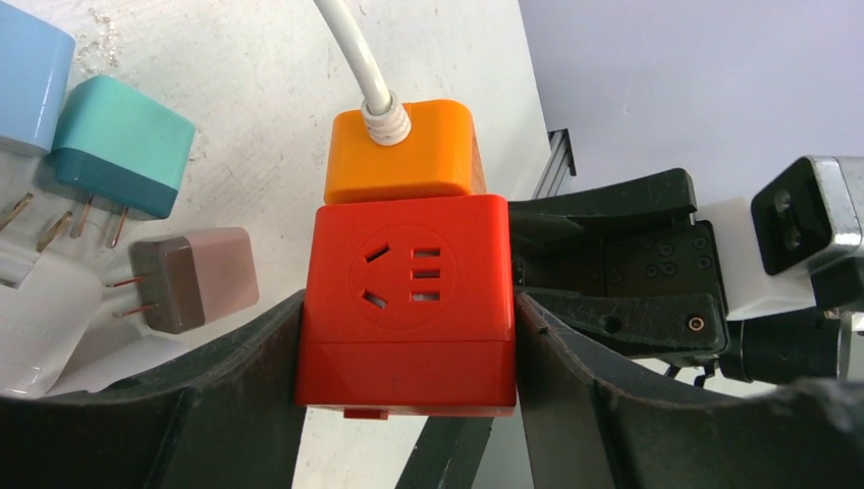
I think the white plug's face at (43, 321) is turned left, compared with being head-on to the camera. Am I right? nope
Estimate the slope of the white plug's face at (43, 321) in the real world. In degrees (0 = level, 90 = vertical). 1°
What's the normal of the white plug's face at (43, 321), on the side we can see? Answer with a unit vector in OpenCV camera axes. (0.84, -0.01, -0.54)
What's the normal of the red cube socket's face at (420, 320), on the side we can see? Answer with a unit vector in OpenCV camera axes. (-0.10, -0.35, -0.93)
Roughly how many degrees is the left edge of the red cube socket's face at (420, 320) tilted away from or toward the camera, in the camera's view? 7° away from the camera
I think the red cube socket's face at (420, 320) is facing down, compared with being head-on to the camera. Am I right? nope
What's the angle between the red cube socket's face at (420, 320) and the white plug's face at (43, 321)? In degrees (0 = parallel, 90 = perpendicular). 65°
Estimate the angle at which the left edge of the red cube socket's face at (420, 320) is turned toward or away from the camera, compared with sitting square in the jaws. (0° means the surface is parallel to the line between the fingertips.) 6° away from the camera
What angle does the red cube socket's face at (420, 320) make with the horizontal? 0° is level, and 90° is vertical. 66°
